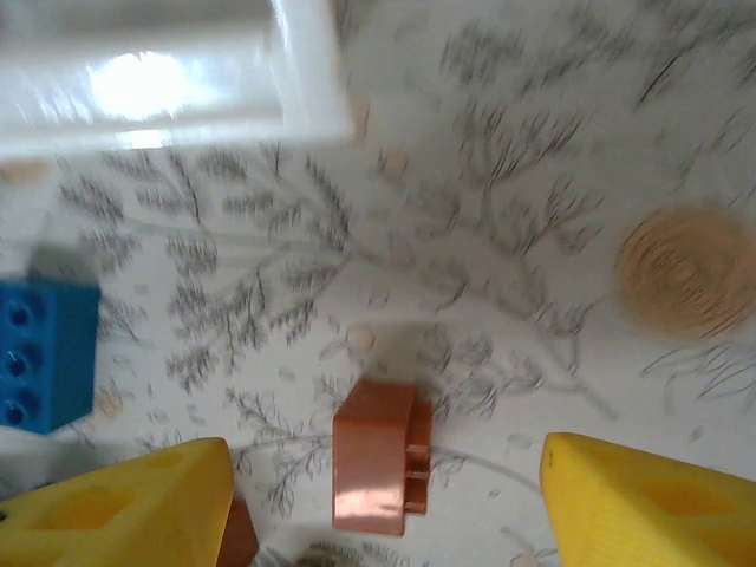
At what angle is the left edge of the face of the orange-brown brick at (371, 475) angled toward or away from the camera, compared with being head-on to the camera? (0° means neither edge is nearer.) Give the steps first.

Normal (right, down, forward): (-0.20, 0.09, -0.98)
Result: 14° away

